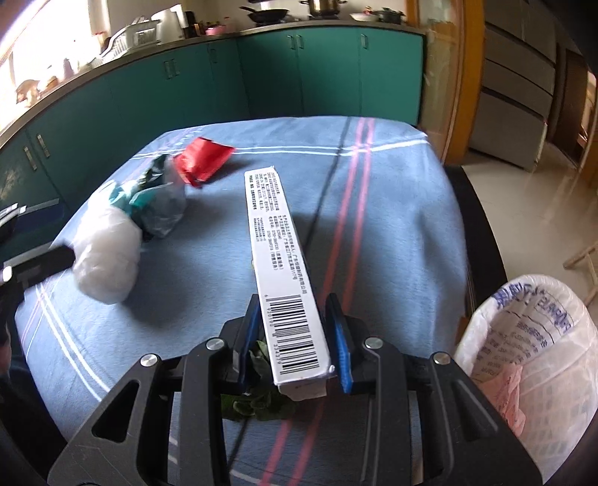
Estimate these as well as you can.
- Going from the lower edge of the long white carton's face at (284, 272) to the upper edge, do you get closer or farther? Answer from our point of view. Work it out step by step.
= Normal (right, down, forward): [0.01, -0.64, -0.77]
Result: farther
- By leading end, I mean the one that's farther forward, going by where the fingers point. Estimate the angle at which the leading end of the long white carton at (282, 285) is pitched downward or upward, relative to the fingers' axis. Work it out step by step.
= Ends: upper (258, 168); lower (310, 399)
Axis, lower to upper (right, down, forward): [-0.23, -0.75, 0.62]
Fingers: [-0.01, -0.26, 0.97]
Result: 35° up
